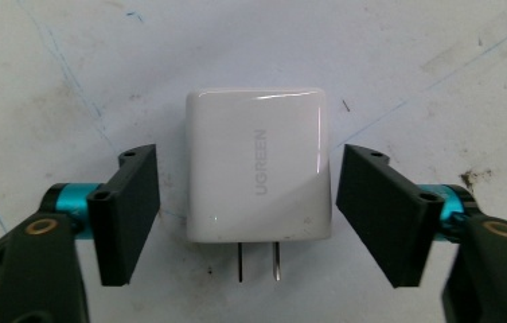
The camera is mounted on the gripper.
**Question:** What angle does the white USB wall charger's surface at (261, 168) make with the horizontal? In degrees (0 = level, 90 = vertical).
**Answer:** 3°

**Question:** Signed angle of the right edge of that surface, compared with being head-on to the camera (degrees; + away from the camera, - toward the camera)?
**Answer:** 7

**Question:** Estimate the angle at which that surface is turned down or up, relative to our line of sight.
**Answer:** 0°

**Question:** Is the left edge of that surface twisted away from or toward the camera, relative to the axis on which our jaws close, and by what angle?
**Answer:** 0°

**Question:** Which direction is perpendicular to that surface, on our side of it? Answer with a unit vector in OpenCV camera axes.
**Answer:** (0.10, -0.03, -0.99)

